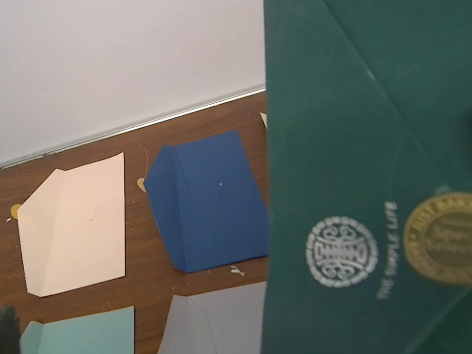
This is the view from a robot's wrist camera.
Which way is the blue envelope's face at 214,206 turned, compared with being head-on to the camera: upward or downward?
up
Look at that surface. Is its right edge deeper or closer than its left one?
closer
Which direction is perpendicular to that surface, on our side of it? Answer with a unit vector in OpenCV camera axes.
x=-0.12, y=-0.68, z=-0.72
